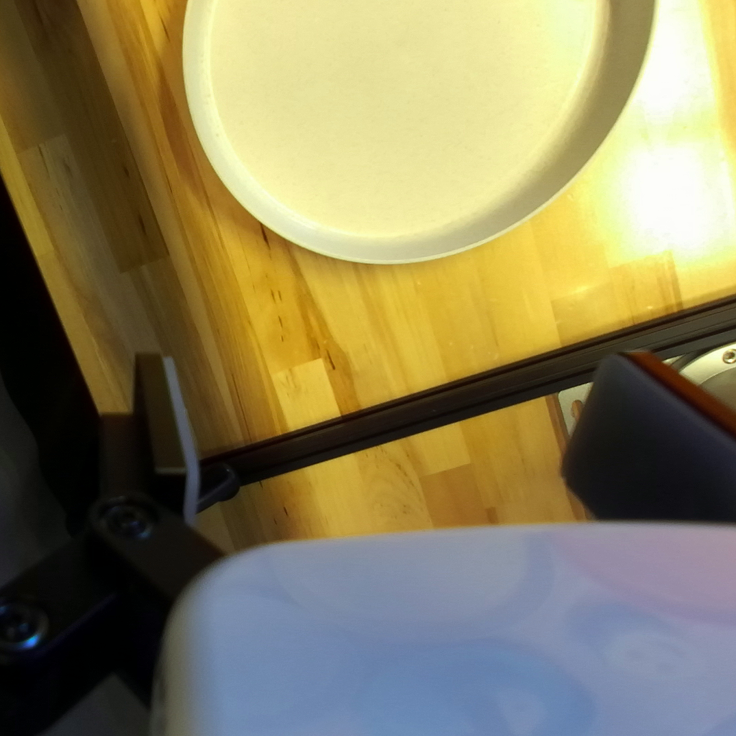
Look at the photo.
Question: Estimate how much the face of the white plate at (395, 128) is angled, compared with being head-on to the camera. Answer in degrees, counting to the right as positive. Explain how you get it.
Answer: Normal (right, down, forward): x=0.22, y=0.24, z=-0.94
Result: 15

